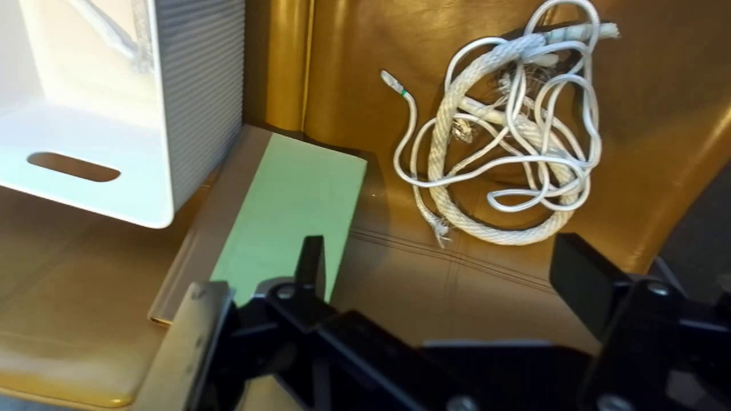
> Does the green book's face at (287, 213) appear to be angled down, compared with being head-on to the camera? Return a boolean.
false
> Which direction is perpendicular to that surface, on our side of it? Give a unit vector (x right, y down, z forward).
x=0.21, y=-0.48, z=-0.85
